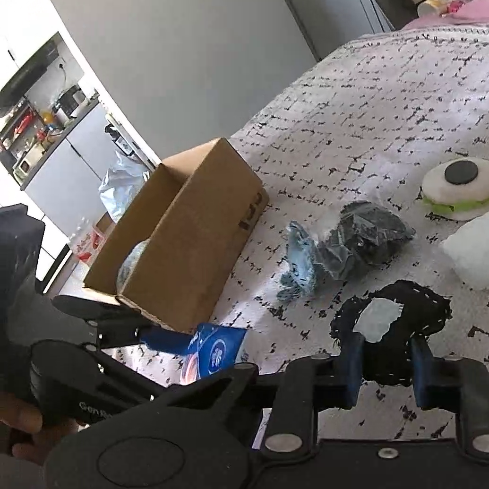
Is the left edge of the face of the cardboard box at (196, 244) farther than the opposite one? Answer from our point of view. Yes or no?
no
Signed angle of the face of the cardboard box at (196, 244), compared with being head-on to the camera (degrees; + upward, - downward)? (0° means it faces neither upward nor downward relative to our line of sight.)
2
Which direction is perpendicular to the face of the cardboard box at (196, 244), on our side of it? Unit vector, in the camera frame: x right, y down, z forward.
(0.63, -0.03, -0.78)
